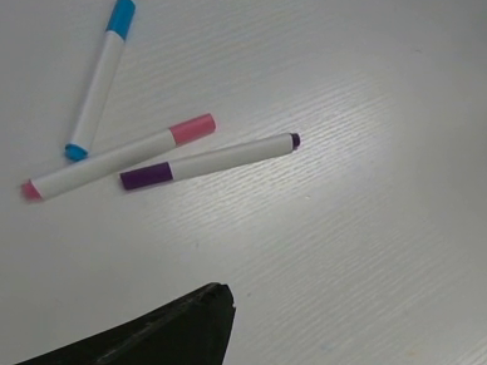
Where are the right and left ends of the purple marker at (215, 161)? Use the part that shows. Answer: (300, 141) and (122, 183)
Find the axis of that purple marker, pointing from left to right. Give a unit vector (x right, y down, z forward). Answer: [0.94, -0.27, 0.19]
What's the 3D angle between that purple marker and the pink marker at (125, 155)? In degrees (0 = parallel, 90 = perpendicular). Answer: 10°
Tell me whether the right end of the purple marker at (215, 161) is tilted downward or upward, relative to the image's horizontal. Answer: upward
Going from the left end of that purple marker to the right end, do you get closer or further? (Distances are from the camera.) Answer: further
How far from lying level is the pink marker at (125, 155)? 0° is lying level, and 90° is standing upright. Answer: 0°
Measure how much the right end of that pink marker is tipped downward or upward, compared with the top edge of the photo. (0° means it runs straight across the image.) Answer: upward by 22°
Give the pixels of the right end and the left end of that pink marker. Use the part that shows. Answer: (213, 120) and (24, 195)
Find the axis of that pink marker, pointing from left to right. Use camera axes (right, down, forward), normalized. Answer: [0.87, -0.43, 0.23]
